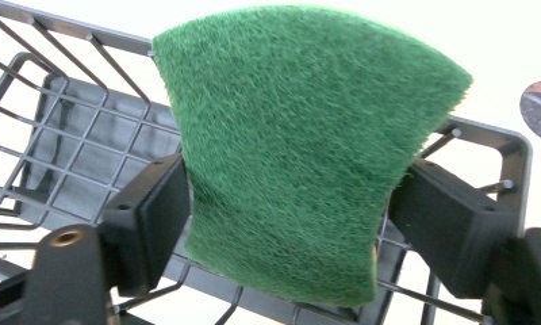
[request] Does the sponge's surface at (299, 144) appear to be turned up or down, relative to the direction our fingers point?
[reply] down
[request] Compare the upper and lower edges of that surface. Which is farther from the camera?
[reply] lower
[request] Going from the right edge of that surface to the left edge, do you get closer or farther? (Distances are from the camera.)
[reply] farther
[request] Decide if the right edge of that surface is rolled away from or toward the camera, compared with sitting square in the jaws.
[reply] toward
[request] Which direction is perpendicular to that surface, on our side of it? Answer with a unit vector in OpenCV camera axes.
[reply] (-0.23, 0.46, -0.86)
